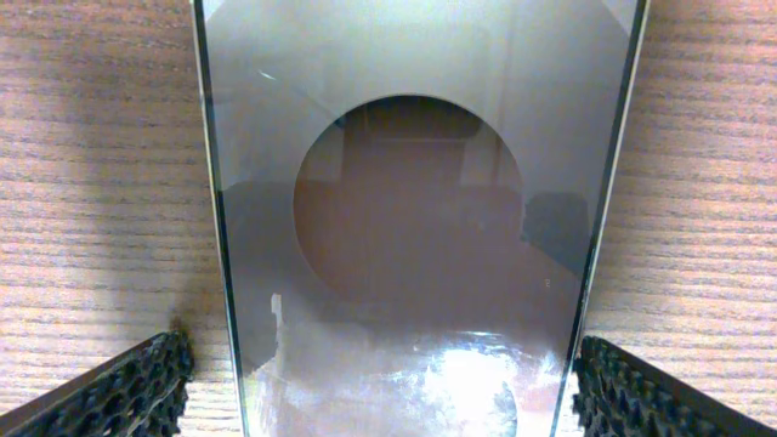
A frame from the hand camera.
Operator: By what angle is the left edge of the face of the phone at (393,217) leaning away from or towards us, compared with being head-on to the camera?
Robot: towards by 1 deg
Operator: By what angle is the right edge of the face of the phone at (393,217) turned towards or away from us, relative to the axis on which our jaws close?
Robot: away by 1 deg
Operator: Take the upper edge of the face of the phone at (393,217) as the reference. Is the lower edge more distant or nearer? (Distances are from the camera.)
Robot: more distant
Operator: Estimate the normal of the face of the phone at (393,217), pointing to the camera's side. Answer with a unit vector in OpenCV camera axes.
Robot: [0.00, 0.30, -0.95]
